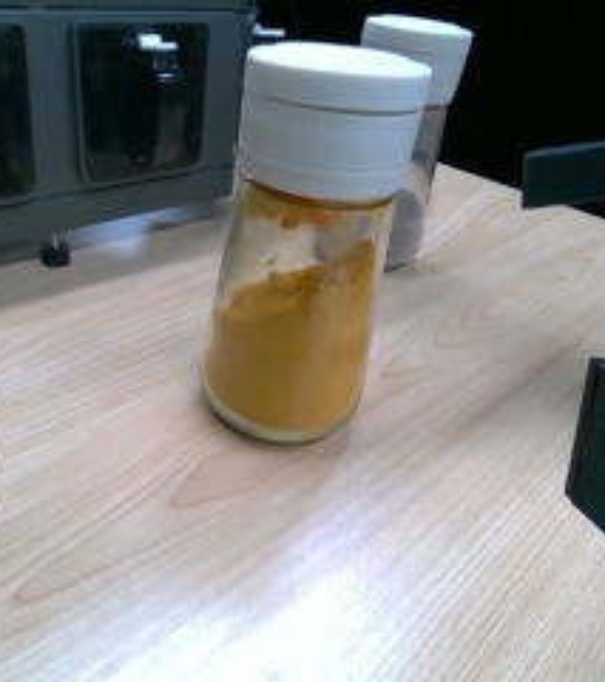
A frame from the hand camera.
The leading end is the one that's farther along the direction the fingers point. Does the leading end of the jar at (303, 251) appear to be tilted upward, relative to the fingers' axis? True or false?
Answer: false
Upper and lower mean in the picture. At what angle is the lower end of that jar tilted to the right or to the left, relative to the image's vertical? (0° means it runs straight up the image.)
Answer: 10 degrees left
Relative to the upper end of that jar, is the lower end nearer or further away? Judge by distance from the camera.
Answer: further away
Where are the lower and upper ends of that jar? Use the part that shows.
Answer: (271, 438) and (339, 45)
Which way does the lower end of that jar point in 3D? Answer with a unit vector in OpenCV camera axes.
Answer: (-0.16, 0.84, 0.52)
